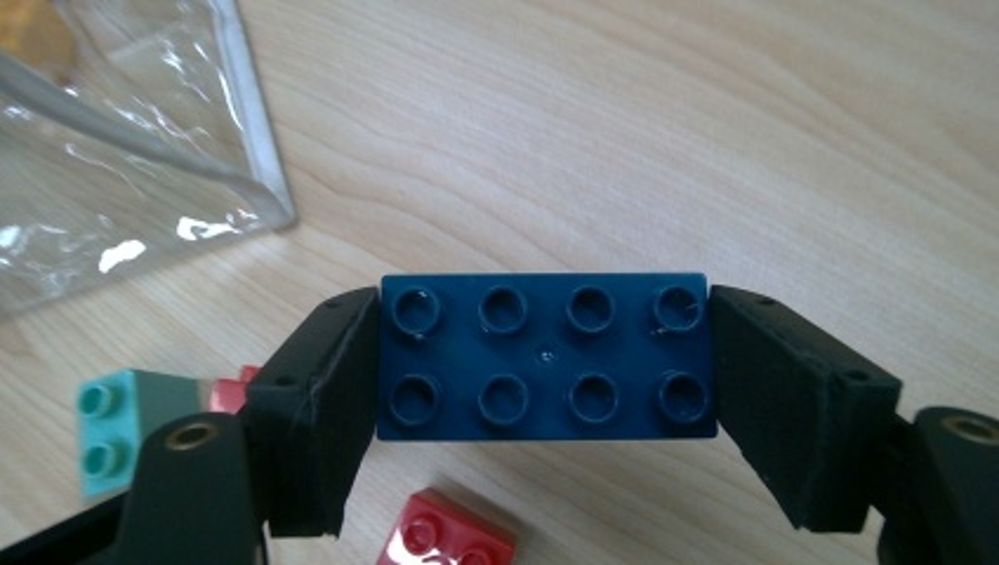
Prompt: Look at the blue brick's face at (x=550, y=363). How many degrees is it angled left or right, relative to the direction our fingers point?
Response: 3 degrees left

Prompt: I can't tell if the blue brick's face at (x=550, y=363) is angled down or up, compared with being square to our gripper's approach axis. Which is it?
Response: up

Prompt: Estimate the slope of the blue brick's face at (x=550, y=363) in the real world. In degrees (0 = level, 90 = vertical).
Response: 7 degrees

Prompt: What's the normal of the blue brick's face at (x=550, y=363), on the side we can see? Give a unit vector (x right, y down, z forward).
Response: (-0.03, -0.18, -0.98)

